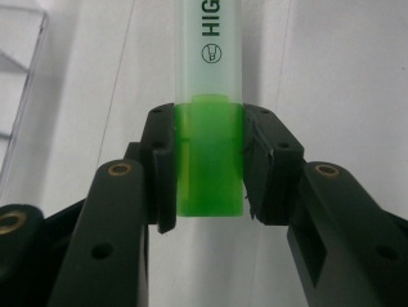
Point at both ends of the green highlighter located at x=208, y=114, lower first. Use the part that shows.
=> x=204, y=216 and x=211, y=0
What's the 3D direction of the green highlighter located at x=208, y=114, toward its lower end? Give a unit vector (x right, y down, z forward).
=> (-0.04, 1.00, -0.04)
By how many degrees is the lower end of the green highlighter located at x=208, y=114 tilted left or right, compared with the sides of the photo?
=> 2° left
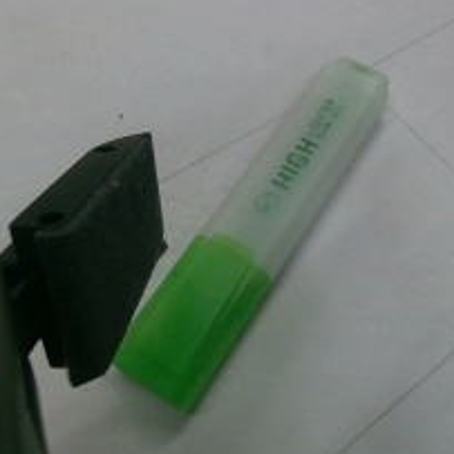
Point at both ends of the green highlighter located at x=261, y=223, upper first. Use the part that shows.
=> x=367, y=63 and x=151, y=390
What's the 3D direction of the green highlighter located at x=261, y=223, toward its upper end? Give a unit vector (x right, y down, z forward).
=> (0.54, -0.78, 0.32)
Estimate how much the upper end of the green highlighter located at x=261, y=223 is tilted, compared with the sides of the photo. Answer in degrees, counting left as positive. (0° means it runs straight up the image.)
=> -33
